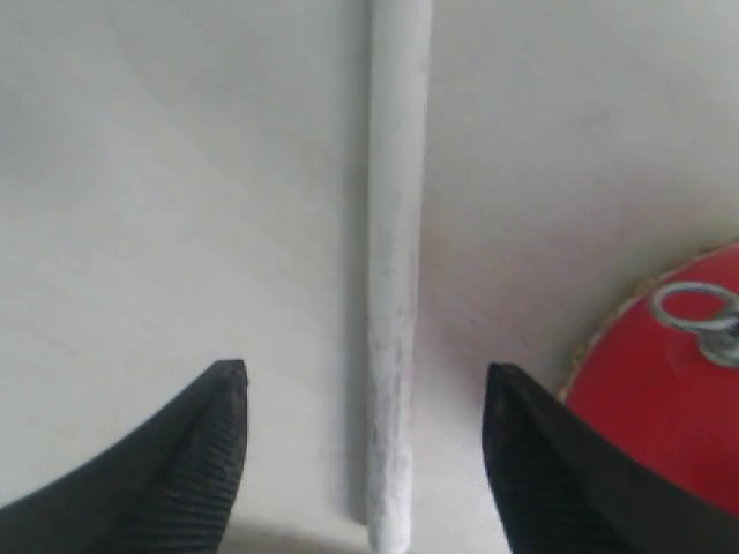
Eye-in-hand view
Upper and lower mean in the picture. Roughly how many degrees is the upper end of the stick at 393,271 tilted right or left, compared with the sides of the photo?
2° right
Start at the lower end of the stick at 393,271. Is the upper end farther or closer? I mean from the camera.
closer
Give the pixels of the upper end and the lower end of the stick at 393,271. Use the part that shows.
401,0 and 385,553
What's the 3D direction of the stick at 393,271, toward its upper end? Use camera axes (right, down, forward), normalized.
[0.02, -0.96, -0.29]
